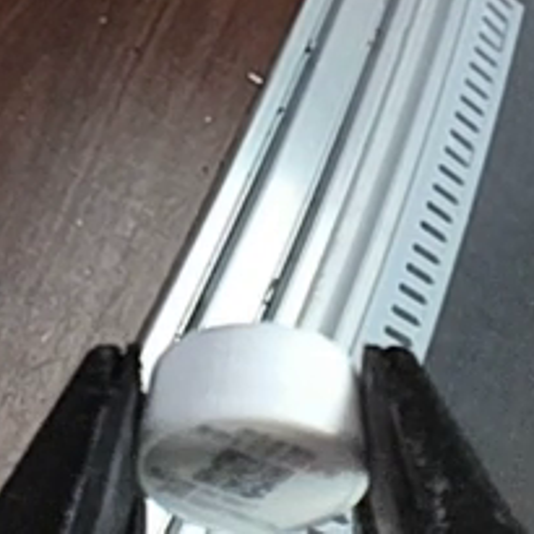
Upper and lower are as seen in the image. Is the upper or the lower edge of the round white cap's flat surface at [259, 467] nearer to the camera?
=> upper
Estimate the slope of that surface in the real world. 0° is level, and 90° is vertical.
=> 61 degrees
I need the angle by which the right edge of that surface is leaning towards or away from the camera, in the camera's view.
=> towards by 3 degrees
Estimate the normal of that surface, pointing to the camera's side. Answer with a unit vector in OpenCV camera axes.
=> (-0.02, 0.73, -0.68)
